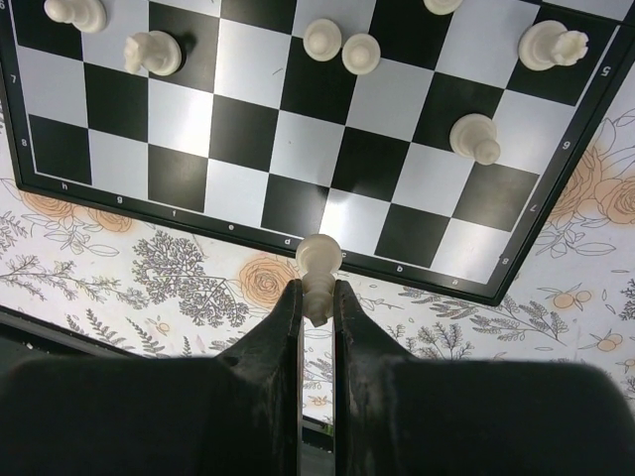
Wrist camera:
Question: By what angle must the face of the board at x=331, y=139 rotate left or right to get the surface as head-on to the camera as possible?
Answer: Turn it 5° right.

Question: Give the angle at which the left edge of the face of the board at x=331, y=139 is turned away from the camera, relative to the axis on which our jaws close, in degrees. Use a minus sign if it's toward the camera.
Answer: 6

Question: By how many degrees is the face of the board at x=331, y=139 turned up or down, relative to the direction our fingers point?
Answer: 21° up.

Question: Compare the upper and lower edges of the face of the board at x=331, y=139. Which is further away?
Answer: The lower edge.

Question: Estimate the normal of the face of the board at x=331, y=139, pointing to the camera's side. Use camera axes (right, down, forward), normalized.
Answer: [-0.12, 0.46, -0.88]

